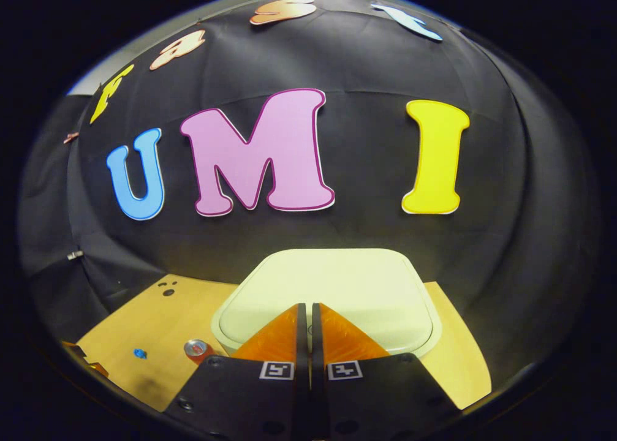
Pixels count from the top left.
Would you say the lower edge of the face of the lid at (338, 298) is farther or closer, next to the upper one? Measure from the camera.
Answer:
Closer.
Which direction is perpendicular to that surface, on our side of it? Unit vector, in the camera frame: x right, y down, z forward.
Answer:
[-0.06, -0.96, -0.28]
